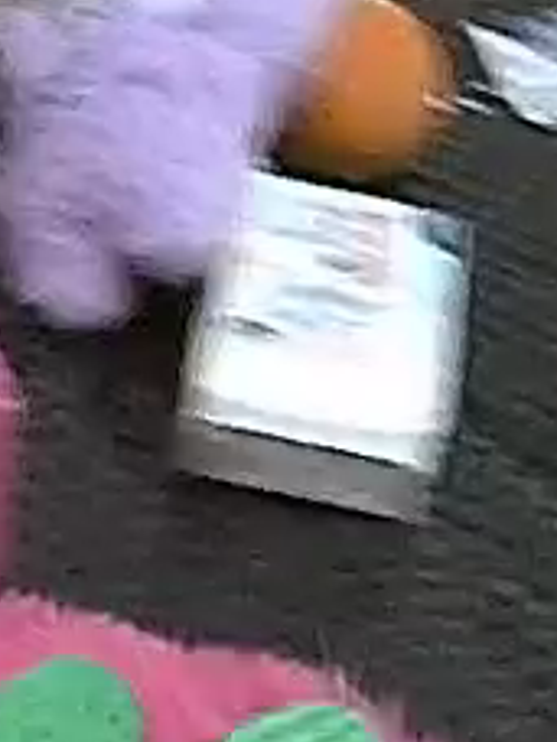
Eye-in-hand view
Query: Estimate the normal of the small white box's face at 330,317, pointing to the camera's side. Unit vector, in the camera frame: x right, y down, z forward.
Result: (0.17, -0.81, -0.56)
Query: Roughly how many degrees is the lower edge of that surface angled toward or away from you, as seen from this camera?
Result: Toward by 57 degrees.
